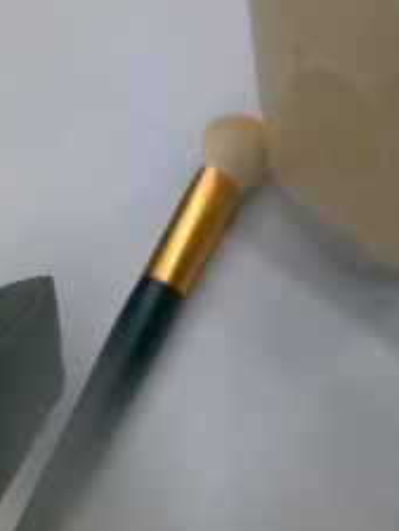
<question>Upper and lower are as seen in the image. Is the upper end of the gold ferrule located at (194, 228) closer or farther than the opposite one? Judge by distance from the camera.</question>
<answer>Farther.</answer>
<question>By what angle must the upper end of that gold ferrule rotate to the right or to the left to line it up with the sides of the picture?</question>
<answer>Turn it 28 deg left.</answer>
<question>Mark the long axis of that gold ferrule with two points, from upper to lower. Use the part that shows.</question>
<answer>(223, 172) and (164, 284)</answer>
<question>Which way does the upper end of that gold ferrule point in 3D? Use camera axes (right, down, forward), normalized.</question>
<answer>[0.44, -0.86, 0.25]</answer>
